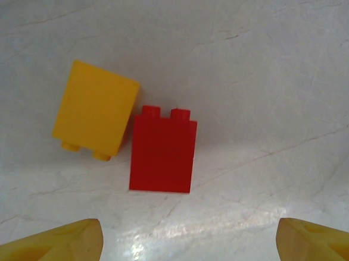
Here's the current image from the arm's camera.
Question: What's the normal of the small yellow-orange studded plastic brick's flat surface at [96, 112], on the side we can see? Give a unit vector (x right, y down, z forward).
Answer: [0.09, 0.09, -0.99]

